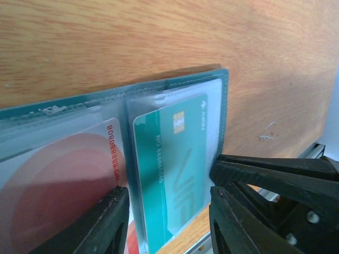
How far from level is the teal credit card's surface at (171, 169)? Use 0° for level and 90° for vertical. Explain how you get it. Normal (right, down, forward): [0.71, 0.22, -0.67]
Up: [0.69, 0.21, -0.69]
Result: 2°
